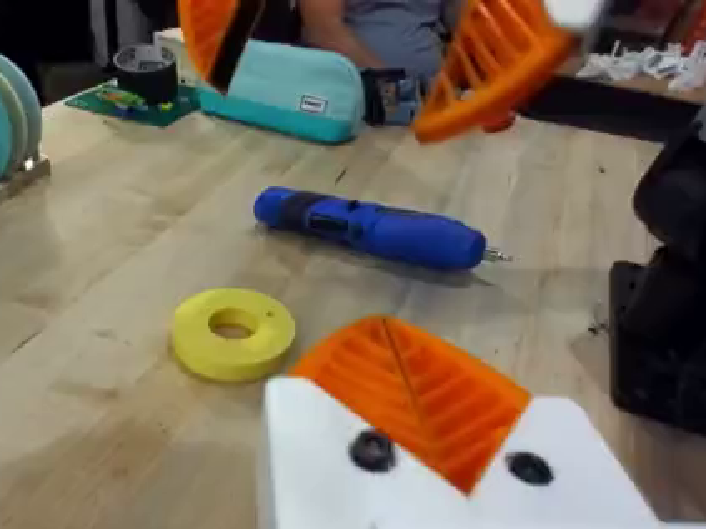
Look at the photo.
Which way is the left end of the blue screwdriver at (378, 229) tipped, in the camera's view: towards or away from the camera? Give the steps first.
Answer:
Ends: left (256, 201); right (510, 260)
Axis, right to left (right, down, forward): (-0.95, -0.25, 0.18)
Result: Away from the camera.
